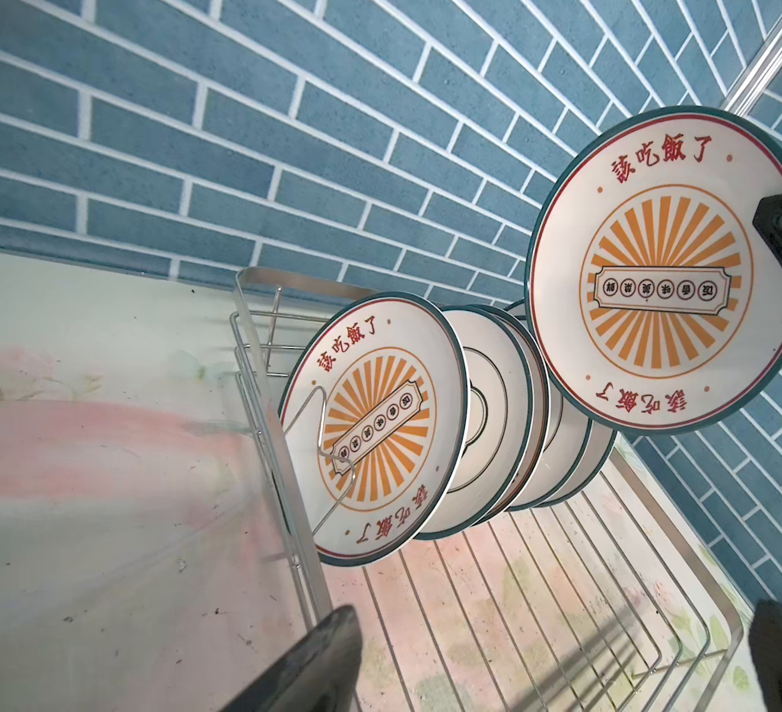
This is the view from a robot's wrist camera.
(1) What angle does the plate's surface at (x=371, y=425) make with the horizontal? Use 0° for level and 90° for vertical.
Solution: 68 degrees
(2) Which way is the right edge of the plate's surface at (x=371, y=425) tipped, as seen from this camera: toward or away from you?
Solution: toward me
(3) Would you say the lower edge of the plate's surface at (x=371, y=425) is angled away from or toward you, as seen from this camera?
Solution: toward me
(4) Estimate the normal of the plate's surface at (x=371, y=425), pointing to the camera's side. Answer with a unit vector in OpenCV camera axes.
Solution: (-0.67, -0.29, -0.68)
